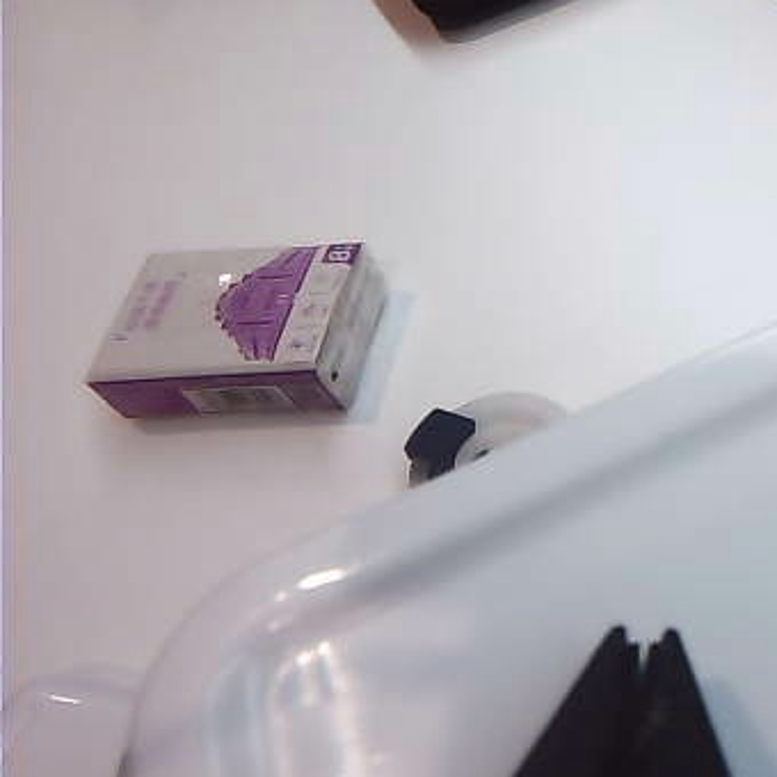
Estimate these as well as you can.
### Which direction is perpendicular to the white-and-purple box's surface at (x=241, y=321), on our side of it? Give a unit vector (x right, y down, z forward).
[-0.34, -0.57, -0.75]

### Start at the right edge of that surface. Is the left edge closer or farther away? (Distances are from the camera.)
Farther away

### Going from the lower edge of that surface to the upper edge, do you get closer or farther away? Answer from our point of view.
Farther away

